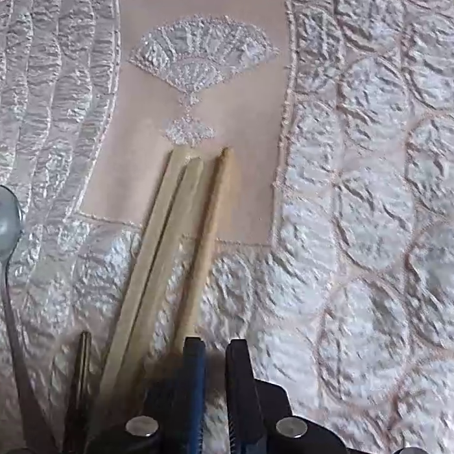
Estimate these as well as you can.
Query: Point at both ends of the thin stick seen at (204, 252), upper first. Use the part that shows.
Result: (230, 148) and (179, 356)
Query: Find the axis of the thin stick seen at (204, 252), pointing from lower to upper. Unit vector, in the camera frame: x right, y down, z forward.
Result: x=0.21, y=-0.92, z=0.33
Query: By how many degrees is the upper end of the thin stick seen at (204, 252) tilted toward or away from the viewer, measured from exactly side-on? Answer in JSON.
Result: {"direction": "away", "degrees": 16}
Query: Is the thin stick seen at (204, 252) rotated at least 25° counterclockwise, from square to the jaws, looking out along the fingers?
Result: no
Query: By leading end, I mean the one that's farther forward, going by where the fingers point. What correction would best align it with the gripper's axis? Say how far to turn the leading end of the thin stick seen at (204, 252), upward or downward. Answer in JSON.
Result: {"turn": "down", "degrees": 58}
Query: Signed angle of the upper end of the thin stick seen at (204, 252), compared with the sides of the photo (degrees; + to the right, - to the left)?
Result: 14
